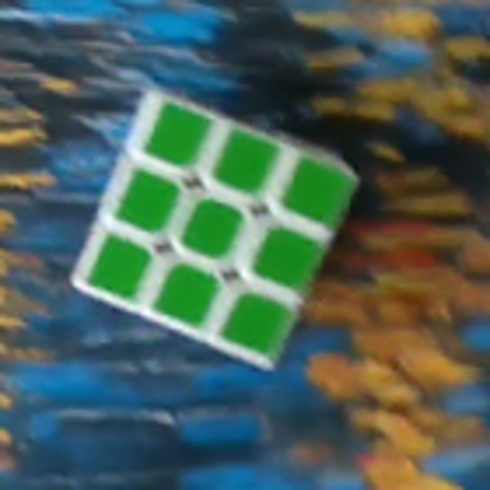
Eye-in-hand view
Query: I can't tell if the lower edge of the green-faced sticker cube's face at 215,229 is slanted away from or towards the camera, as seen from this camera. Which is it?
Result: away
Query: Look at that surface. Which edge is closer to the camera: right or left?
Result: left
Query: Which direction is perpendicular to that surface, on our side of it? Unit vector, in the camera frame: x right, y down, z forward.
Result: x=0.17, y=0.28, z=-0.95
